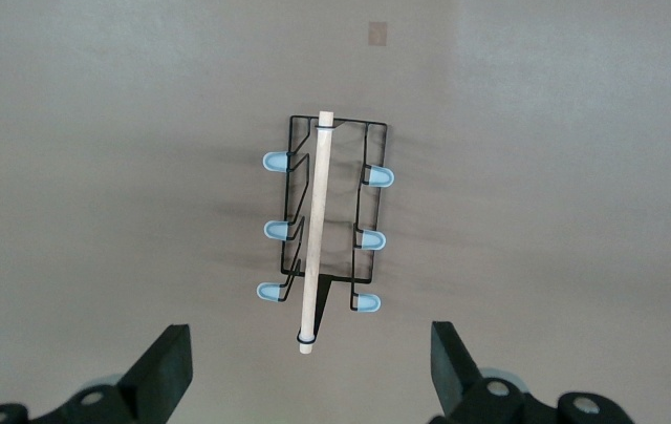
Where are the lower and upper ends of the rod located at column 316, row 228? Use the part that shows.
column 304, row 353 and column 326, row 111

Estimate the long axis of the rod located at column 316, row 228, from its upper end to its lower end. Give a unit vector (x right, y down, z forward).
(-0.09, 0.97, 0.22)

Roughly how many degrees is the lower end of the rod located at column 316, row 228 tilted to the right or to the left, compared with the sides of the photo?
5° left.

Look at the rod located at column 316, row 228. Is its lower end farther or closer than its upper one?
Farther.

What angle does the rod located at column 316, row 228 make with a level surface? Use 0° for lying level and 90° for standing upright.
3°.

